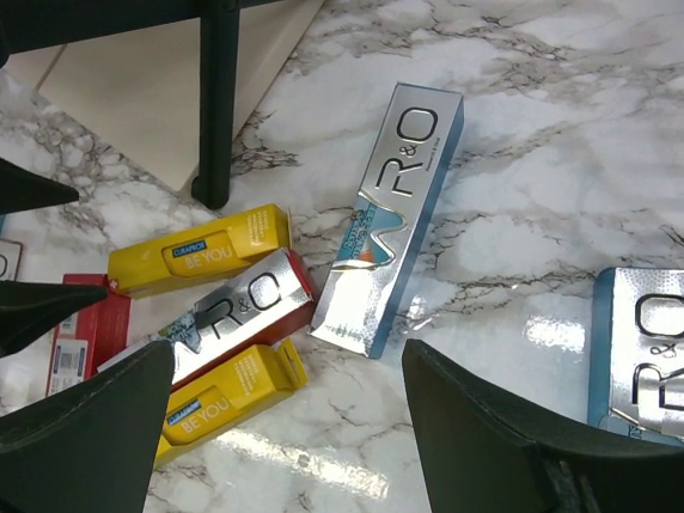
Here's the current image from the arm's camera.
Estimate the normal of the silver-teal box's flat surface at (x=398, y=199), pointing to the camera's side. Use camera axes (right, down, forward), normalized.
[-0.30, -0.22, -0.93]
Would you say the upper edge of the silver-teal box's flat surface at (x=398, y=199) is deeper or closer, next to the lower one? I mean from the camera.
Deeper
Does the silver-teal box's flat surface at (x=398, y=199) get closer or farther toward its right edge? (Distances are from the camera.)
Closer
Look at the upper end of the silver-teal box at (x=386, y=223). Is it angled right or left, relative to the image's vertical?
Right
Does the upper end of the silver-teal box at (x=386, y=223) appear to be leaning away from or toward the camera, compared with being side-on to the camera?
Away
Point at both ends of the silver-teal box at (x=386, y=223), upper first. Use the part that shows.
(x=432, y=85) and (x=344, y=347)
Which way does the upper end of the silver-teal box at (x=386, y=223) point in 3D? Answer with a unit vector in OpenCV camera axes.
[0.32, -0.94, 0.12]
